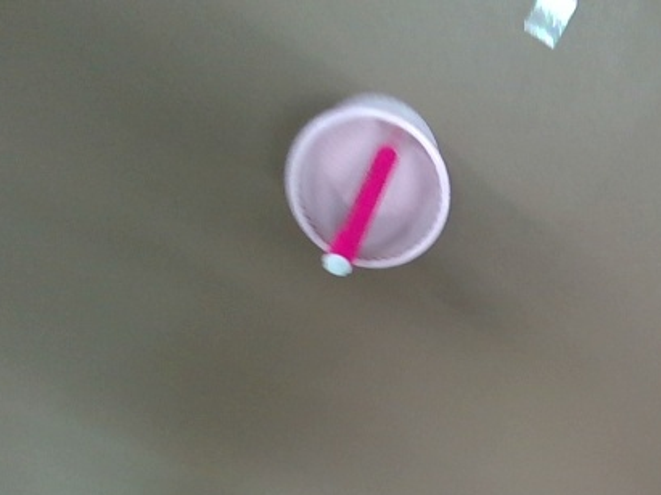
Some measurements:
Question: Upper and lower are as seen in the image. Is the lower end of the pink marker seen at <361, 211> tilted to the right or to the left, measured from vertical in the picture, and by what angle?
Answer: To the left by 24 degrees

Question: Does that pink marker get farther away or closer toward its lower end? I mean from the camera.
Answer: Closer

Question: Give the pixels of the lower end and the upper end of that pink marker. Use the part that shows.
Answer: <334, 274> and <390, 145>

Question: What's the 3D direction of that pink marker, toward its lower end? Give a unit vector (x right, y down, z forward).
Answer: (-0.35, 0.75, -0.56)

